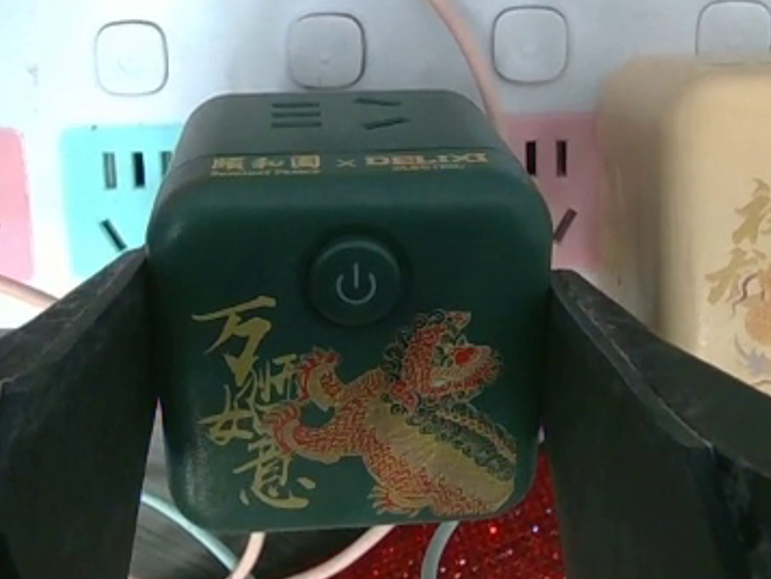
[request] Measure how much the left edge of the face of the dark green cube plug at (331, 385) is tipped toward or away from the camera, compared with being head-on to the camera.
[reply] 0 deg
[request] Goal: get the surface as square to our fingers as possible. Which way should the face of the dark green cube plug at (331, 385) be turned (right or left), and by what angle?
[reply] Turn it left by 3 deg
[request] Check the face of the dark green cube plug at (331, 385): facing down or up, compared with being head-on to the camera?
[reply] Down
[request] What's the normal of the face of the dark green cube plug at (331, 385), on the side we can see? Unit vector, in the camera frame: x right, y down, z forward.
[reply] x=0.05, y=0.38, z=-0.92
